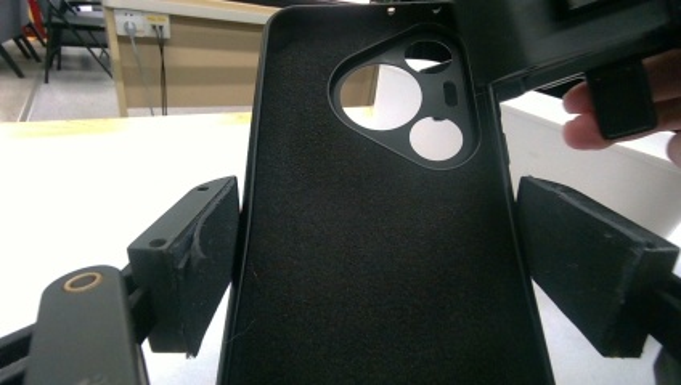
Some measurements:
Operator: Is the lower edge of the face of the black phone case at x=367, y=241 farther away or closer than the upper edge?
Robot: Closer
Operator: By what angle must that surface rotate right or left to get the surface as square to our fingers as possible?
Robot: Turn it left by 2°
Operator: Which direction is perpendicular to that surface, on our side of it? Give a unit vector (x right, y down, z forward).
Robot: x=0.02, y=-0.40, z=-0.91
